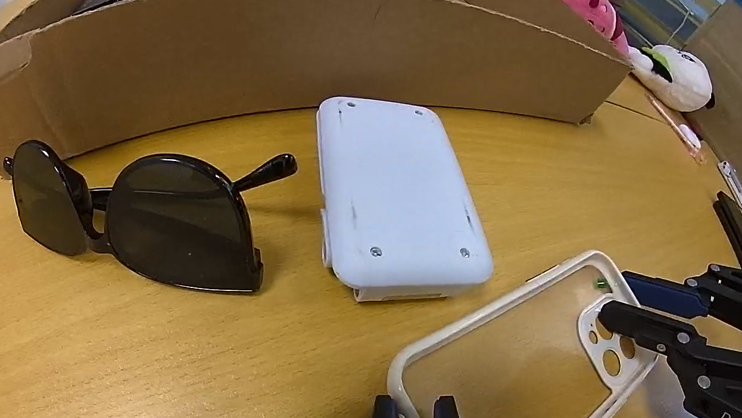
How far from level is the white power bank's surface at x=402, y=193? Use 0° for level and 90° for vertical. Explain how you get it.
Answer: Normal (right, down, forward): [0.20, -0.60, -0.77]
Up: [0.23, -0.60, -0.77]
Result: 1 deg
